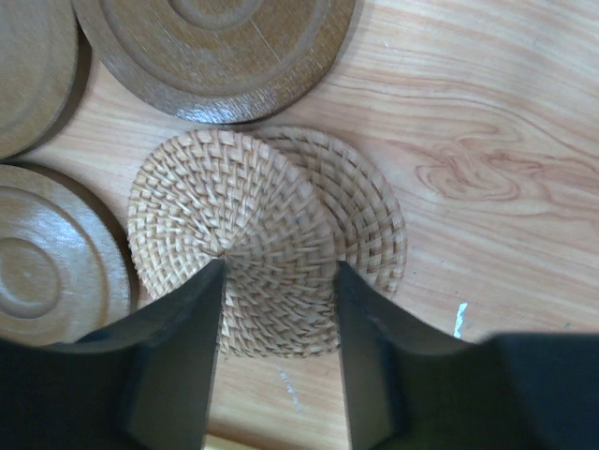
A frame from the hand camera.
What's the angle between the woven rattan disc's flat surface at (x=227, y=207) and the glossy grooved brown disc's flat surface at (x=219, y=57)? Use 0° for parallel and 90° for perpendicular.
13°
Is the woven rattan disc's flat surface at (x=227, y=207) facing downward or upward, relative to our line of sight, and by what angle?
8° downward
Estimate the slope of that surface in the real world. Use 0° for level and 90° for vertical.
13°
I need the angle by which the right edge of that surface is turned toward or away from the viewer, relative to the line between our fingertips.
16° toward the viewer
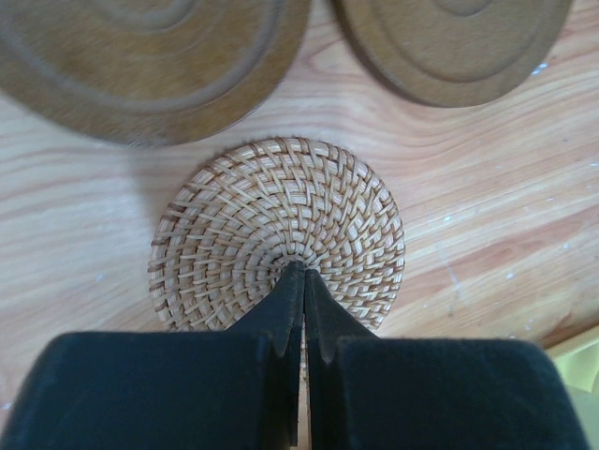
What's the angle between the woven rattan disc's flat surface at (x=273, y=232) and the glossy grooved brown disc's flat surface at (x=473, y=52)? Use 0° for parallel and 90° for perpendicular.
3°
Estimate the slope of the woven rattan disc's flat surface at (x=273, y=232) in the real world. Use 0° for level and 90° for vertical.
3°
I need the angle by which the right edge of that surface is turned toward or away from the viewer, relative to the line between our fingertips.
15° away from the viewer
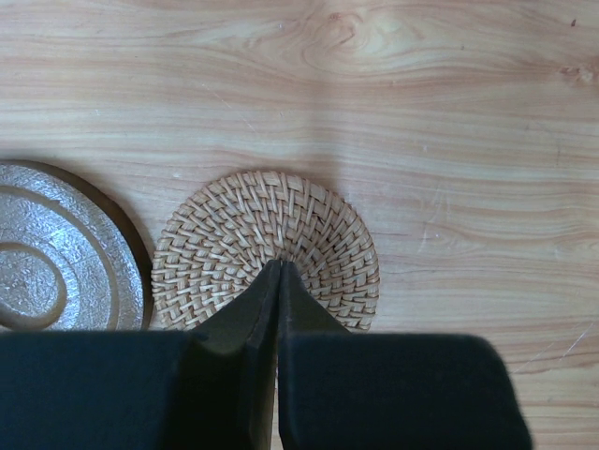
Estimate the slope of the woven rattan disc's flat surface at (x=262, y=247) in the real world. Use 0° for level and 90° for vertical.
2°
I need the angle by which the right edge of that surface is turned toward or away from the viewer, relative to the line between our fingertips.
1° toward the viewer
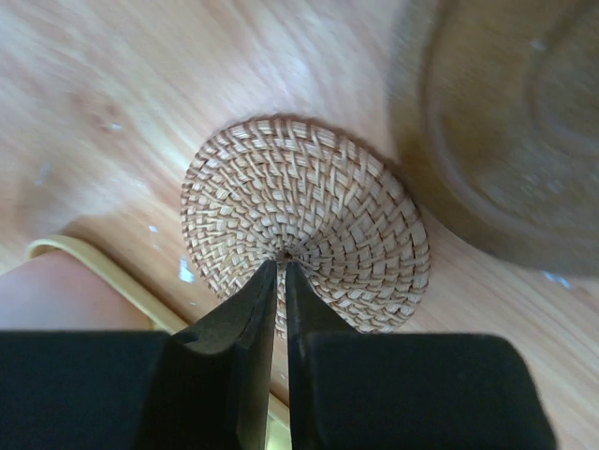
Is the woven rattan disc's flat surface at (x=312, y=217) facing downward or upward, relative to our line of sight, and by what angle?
26° downward
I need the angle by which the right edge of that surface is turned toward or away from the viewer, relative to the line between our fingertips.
21° toward the viewer
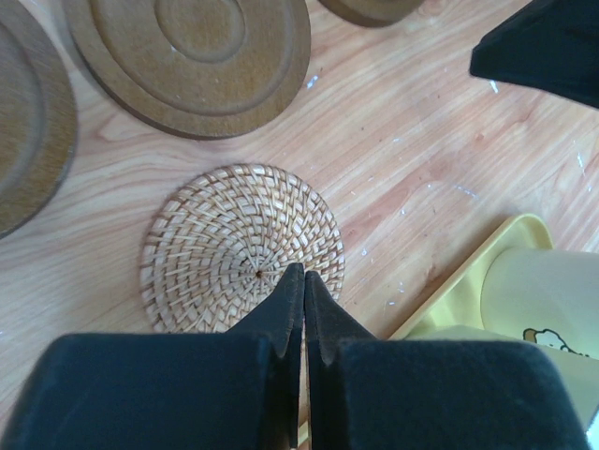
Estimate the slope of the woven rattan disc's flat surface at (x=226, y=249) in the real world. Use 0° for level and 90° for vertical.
1°
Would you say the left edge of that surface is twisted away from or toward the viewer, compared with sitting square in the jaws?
Toward the viewer
